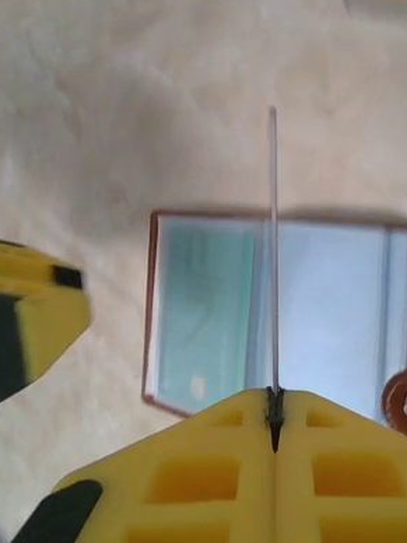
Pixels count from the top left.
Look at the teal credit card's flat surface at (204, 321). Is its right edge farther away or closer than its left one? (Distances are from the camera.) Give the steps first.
Normal (right, down, forward): [-0.71, 0.03, -0.70]
Result: closer

